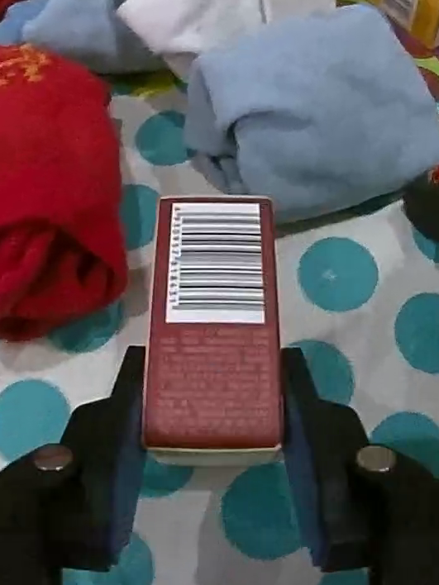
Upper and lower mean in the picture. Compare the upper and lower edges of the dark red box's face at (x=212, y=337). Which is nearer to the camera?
The lower edge.

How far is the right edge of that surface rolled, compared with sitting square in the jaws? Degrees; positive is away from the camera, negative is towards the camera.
-2

